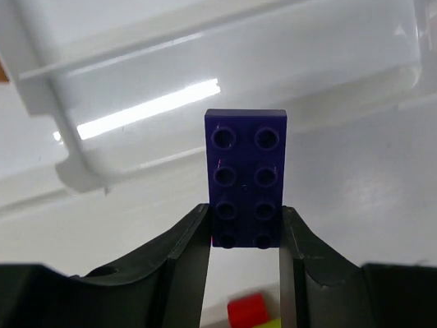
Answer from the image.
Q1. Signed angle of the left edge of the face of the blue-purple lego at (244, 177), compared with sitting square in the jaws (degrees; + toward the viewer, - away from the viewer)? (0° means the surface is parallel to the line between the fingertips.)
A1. 0

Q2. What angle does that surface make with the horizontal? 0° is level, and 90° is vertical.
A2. 5°

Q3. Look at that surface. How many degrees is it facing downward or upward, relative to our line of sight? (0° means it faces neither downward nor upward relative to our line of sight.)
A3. down by 21°

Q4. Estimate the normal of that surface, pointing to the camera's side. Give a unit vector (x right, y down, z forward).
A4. (-0.10, 0.32, -0.94)

